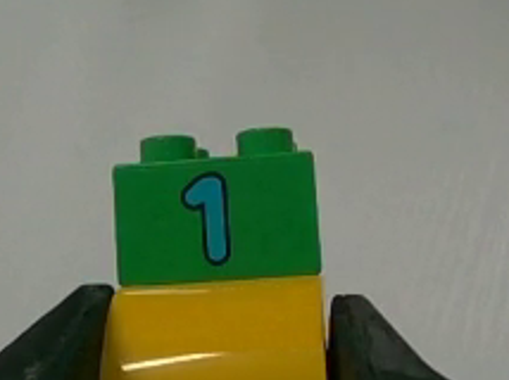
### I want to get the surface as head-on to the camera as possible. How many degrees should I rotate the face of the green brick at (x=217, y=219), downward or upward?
Turn it downward by 9°.

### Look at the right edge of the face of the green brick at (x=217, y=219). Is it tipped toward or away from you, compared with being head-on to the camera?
Toward me.

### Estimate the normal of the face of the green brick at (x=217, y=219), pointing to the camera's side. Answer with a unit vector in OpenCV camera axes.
x=-0.13, y=-0.18, z=-0.98

